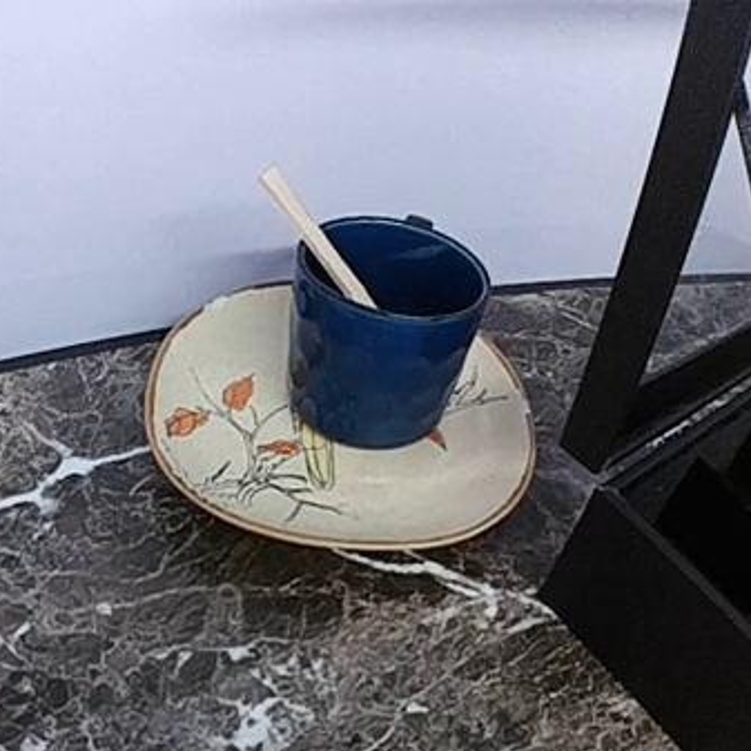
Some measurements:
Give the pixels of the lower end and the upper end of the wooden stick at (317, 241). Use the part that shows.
(369, 312) and (264, 171)

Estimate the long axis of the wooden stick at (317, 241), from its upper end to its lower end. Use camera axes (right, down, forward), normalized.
x=0.55, y=0.76, z=0.36

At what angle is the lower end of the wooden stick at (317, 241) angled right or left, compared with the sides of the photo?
37° right

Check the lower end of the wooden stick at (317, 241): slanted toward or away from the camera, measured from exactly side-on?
Away

